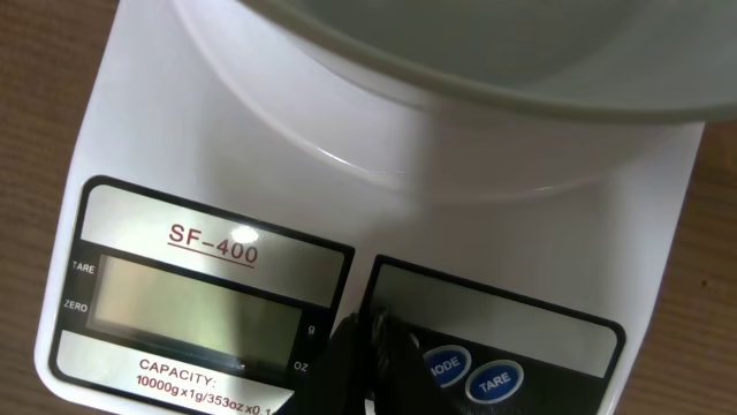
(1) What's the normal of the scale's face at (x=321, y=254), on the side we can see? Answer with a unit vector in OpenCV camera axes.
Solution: [0.01, 0.12, -0.99]
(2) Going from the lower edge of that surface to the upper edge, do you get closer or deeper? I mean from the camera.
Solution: closer
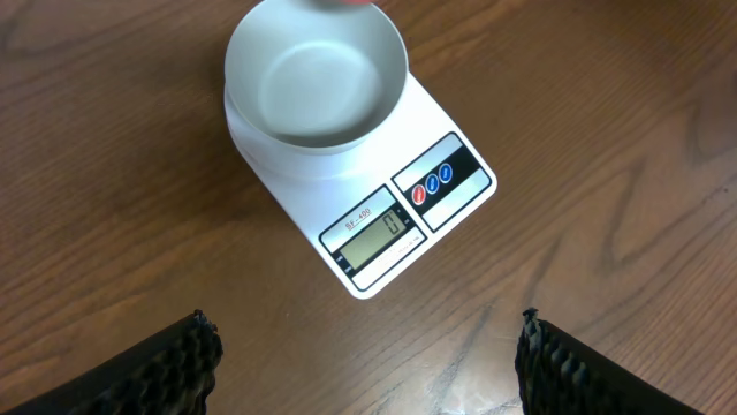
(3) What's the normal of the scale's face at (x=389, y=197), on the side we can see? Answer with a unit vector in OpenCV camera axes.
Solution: [0.13, -0.12, -0.98]
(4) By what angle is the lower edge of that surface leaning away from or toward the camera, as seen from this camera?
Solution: toward by 9 degrees
